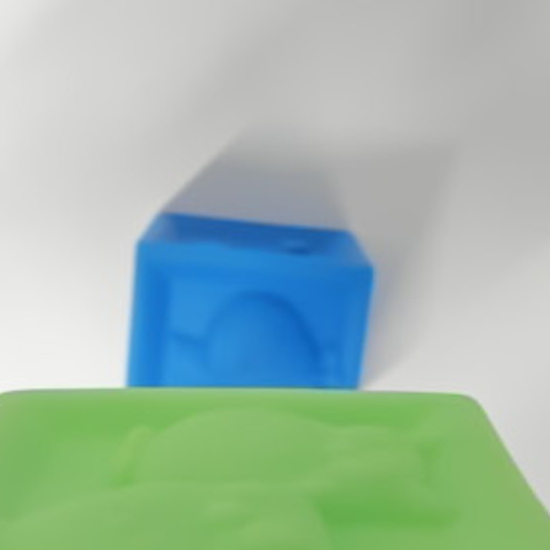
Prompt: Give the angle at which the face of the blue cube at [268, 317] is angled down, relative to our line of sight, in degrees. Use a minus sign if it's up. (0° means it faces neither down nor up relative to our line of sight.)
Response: 12

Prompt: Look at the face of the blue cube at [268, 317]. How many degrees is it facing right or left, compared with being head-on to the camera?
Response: 2 deg right

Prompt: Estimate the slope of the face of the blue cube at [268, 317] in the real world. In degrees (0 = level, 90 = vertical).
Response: 1 deg

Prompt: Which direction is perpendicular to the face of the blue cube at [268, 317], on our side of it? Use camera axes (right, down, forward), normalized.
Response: (0.03, 0.17, -0.99)

